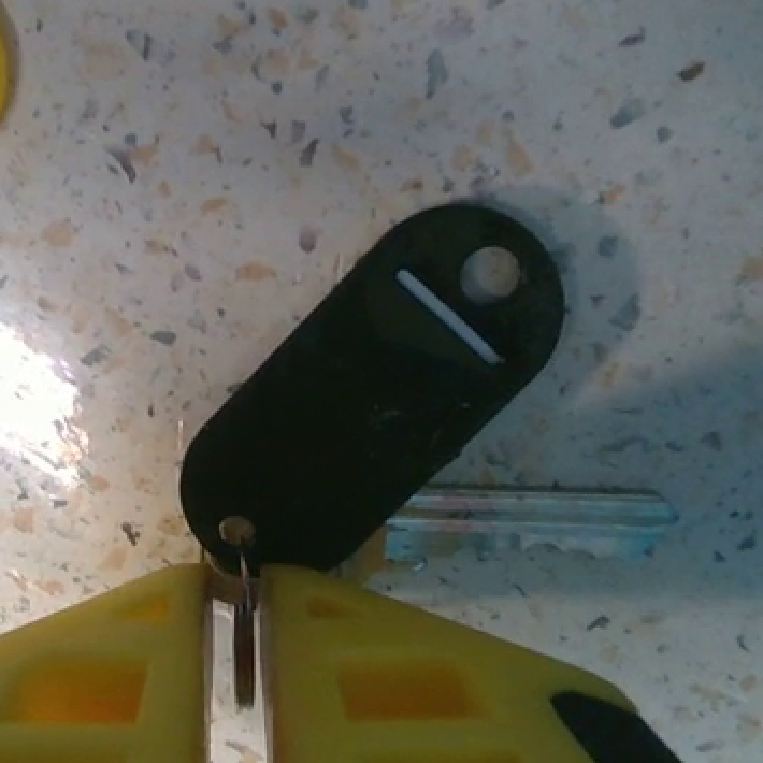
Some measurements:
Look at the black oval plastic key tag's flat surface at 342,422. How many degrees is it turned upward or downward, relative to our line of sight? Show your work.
Normal (right, down, forward): x=0.05, y=0.31, z=-0.95
Result: 21 degrees down
